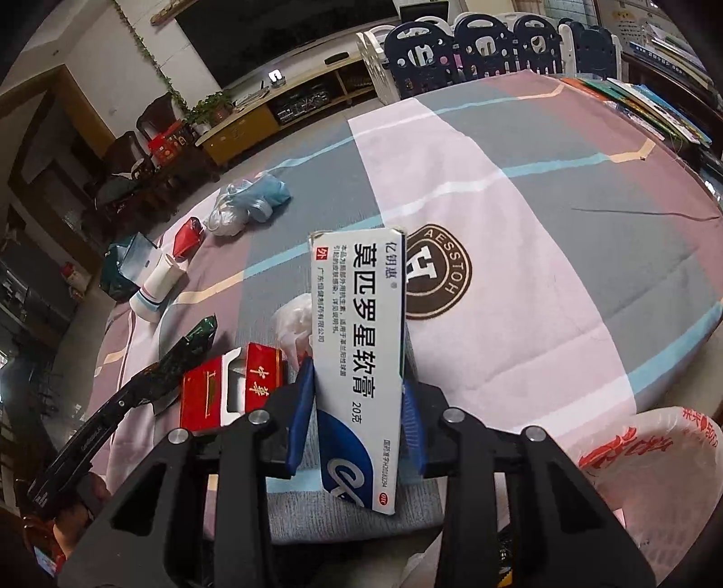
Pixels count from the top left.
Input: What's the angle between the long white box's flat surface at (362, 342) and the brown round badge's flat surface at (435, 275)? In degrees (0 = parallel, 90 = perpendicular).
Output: 34°
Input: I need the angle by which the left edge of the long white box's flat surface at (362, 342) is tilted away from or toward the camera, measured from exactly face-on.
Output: 29° away
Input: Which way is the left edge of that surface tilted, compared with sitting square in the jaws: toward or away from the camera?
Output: Away
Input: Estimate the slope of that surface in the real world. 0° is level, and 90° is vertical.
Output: 35°
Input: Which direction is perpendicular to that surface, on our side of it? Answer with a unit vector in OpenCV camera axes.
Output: x=-0.47, y=0.06, z=-0.88
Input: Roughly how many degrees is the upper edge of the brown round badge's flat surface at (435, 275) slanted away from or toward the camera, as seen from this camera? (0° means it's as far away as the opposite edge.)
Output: 34° away
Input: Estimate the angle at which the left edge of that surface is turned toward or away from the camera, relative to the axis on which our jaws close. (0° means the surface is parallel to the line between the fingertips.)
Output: 19° away
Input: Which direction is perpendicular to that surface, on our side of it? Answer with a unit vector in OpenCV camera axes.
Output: x=-0.31, y=-0.51, z=-0.81
